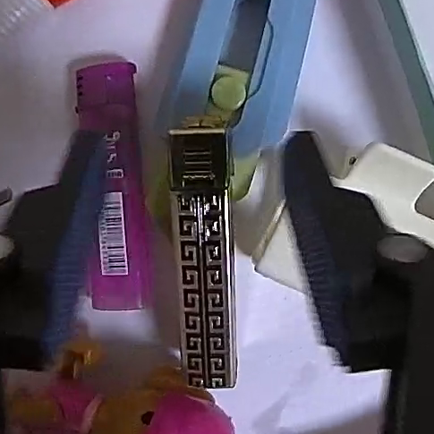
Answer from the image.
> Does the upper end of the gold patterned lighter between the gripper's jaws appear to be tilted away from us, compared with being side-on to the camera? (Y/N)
N
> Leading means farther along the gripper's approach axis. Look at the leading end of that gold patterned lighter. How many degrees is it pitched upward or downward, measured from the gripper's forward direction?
Up by 68 degrees.
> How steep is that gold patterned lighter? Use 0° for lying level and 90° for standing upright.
13 degrees.
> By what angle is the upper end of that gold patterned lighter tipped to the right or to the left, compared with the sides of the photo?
Left by 5 degrees.
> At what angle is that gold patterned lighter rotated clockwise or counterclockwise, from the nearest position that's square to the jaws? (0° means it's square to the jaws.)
CCW by 5 degrees.
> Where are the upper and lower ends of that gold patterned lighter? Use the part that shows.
(190, 117) and (214, 388)
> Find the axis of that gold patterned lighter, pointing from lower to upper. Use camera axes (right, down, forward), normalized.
(-0.08, -0.96, -0.26)
